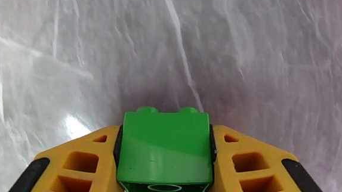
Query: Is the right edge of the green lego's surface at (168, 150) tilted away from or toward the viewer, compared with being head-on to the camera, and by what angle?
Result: 1 deg toward
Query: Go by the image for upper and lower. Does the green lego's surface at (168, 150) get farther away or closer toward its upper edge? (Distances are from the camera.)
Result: Farther away
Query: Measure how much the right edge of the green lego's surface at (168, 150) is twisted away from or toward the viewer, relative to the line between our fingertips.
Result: 1 deg toward
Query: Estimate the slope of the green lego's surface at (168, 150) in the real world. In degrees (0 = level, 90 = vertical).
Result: 43 deg
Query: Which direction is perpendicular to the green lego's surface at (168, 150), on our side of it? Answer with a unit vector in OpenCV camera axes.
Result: [-0.01, -0.53, -0.85]
